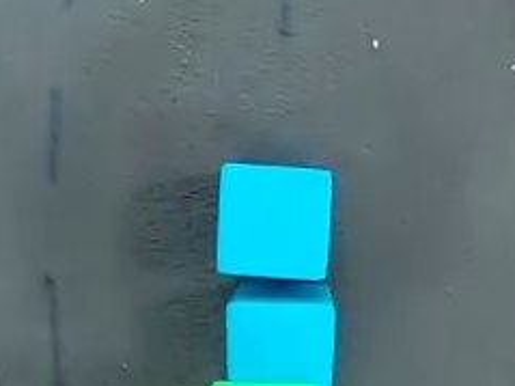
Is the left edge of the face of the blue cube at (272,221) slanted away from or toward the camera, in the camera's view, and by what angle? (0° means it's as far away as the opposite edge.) 1° away from the camera
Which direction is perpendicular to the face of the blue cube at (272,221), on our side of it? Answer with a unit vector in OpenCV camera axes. [-0.06, -0.02, -1.00]
